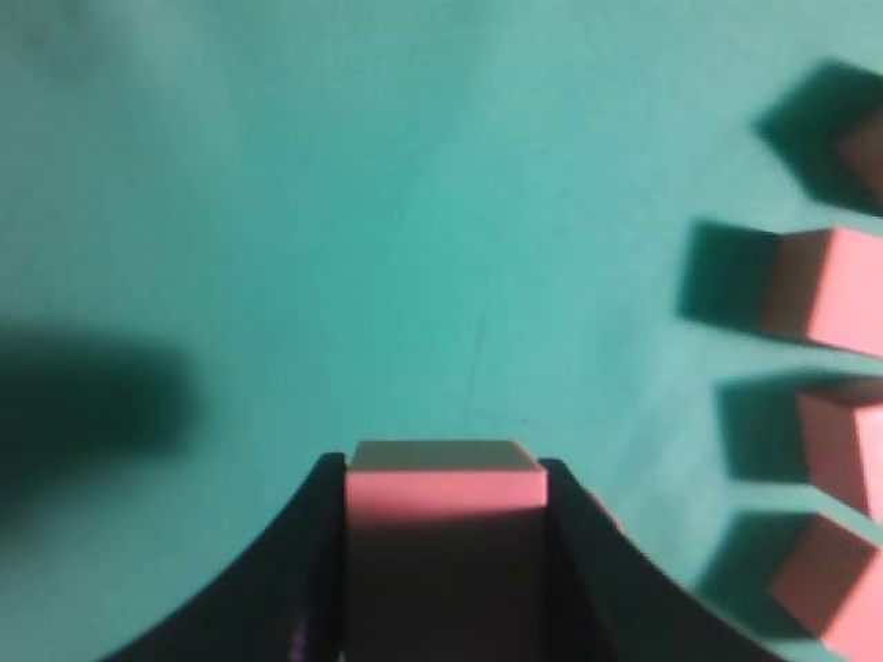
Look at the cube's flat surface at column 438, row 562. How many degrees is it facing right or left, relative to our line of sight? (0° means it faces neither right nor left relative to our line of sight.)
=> Right by 2°.
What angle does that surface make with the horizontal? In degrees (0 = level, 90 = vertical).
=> 3°.
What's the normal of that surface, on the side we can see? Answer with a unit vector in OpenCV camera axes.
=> x=0.04, y=-0.01, z=-1.00
